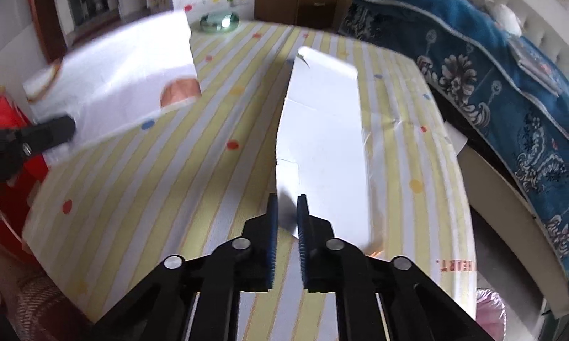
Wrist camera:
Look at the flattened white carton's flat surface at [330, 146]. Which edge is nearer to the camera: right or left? left
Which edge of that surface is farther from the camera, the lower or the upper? upper
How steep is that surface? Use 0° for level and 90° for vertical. 12 degrees
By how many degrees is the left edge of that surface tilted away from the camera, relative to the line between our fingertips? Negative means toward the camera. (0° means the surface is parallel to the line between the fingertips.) -16
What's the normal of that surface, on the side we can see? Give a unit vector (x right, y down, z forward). x=0.27, y=-0.45, z=-0.85
